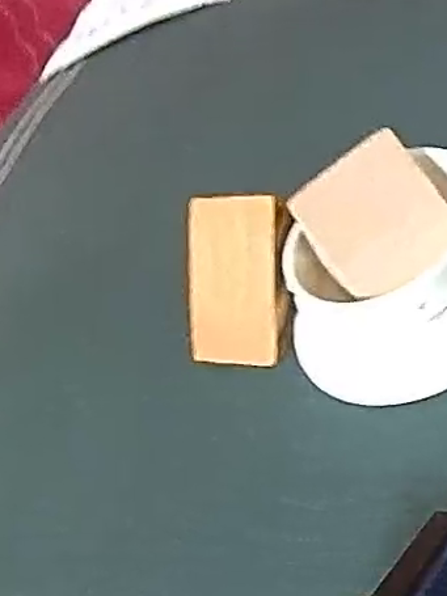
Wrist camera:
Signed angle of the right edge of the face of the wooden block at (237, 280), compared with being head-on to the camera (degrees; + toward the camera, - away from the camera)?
41
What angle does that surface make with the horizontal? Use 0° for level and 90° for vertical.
46 degrees
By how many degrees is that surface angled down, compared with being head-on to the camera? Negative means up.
7
